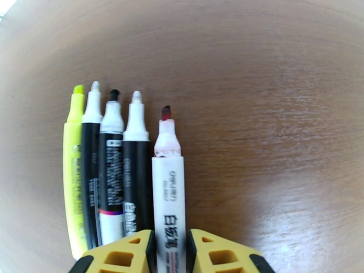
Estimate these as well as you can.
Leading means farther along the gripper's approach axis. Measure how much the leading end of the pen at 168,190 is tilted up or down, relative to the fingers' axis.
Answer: Up by 54 deg
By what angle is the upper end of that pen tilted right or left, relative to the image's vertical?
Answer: Left by 1 deg
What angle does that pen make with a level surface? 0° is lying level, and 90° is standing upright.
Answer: 5 deg
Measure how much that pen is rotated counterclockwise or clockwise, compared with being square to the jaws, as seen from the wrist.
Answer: Counterclockwise by 1 deg
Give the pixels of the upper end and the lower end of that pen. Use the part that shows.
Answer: 167,105 and 170,272
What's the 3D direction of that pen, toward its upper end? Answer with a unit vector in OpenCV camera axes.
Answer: [-0.02, -0.99, 0.16]
